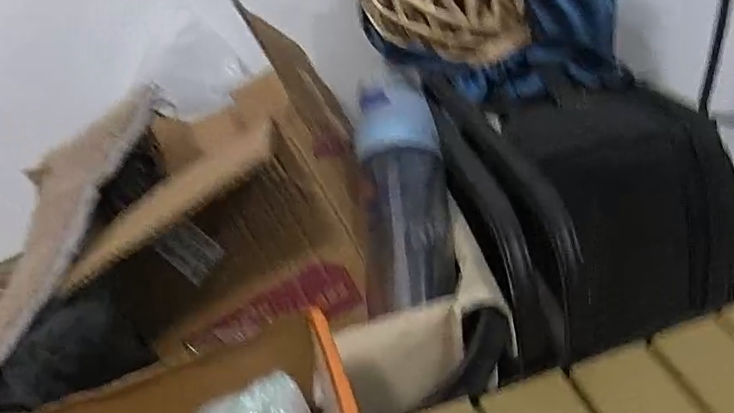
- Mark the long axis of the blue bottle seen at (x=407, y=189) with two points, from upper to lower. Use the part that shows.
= (x=385, y=71) and (x=423, y=309)
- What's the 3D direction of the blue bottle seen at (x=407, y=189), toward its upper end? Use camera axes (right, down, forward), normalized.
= x=-0.10, y=-0.91, z=0.40
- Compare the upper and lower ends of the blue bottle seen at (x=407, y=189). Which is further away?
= the upper end
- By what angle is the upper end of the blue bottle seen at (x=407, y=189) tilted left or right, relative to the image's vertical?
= 9 deg left
